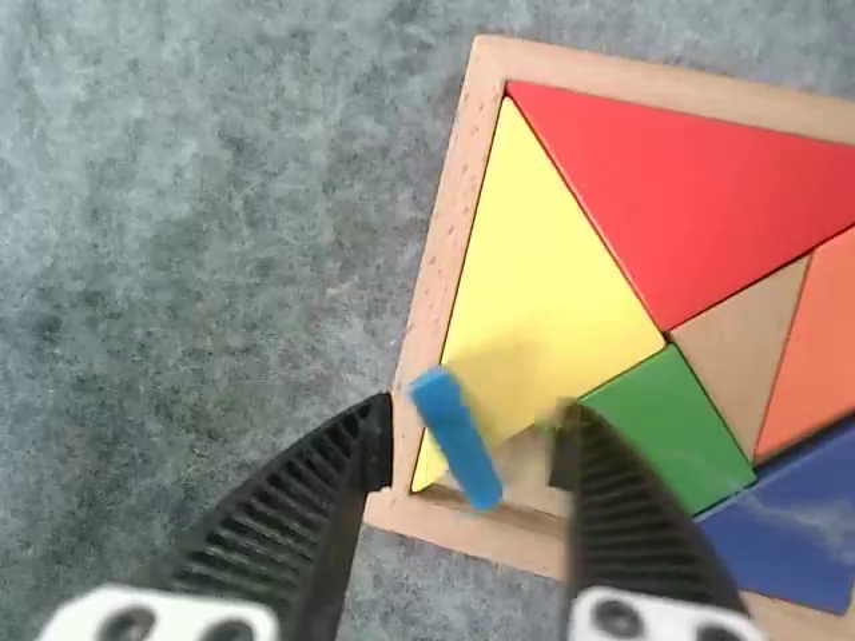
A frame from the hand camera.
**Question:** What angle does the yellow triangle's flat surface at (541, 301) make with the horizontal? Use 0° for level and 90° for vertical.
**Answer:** 2 degrees

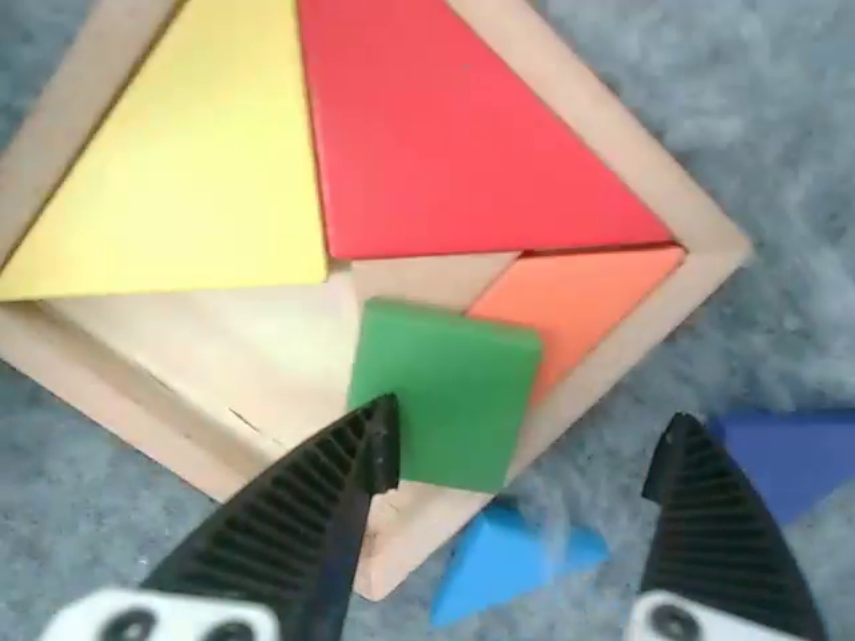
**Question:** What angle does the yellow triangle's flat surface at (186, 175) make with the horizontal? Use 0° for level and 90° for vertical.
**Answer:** 1 degree

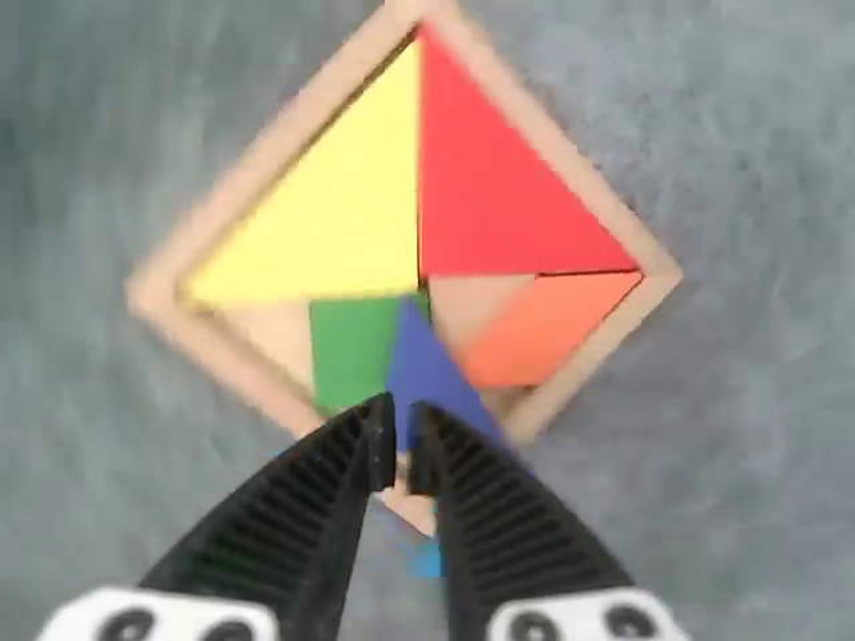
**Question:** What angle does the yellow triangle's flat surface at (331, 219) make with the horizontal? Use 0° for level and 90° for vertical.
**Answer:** 2 degrees

